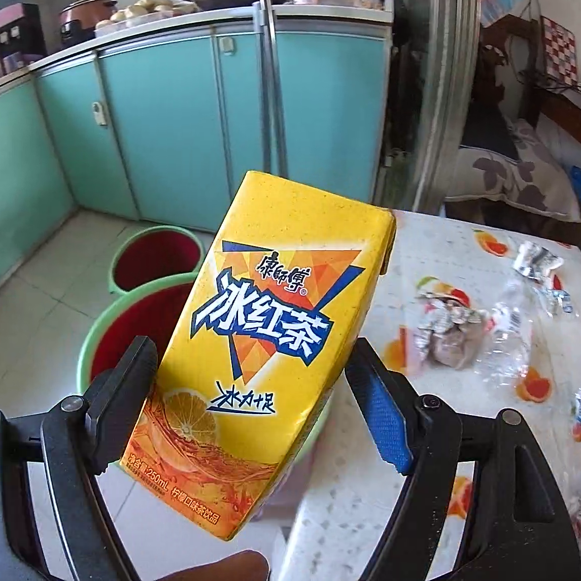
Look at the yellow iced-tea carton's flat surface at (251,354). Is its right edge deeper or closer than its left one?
closer
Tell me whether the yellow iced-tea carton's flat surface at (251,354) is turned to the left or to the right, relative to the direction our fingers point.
left
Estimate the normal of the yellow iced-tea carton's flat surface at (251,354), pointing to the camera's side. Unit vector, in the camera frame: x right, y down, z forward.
(-0.17, -0.16, -0.97)
